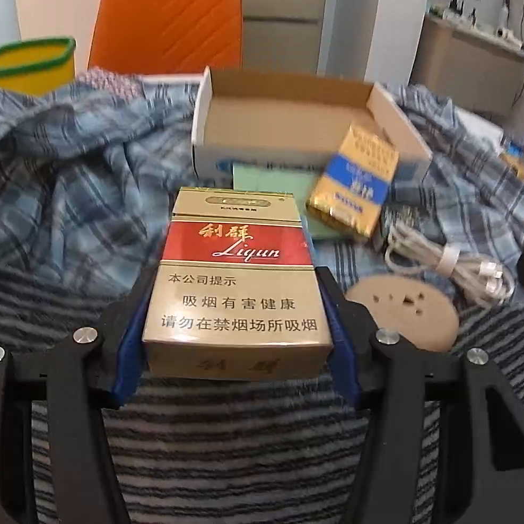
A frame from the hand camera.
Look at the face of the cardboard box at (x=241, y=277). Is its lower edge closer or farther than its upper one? Closer
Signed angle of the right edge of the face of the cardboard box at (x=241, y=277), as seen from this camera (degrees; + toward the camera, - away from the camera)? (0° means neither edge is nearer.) -7
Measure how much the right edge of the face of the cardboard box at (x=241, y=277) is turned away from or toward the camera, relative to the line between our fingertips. 3 deg away from the camera
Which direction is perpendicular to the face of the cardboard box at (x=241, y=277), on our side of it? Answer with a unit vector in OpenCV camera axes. [0.12, -0.72, -0.68]
